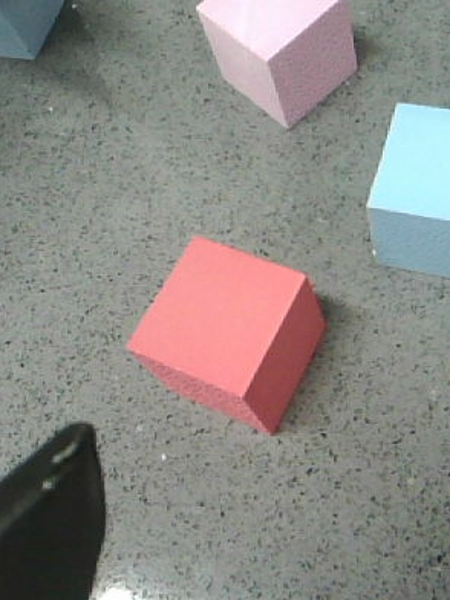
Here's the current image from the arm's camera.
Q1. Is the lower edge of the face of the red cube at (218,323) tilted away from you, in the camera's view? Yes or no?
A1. no

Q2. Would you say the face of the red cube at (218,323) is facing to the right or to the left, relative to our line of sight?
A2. left

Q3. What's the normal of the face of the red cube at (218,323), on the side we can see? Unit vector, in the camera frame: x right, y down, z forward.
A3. (-0.27, -0.41, -0.87)

